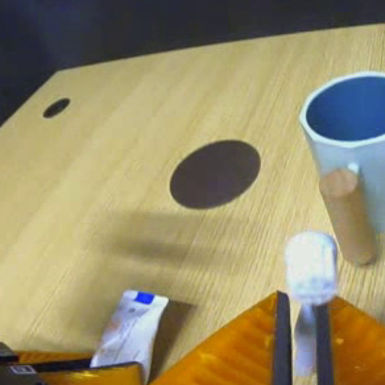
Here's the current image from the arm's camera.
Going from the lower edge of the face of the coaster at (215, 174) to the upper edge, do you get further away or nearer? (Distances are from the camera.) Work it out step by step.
Normal (right, down, forward): (-0.46, -0.59, -0.66)
Result: further away
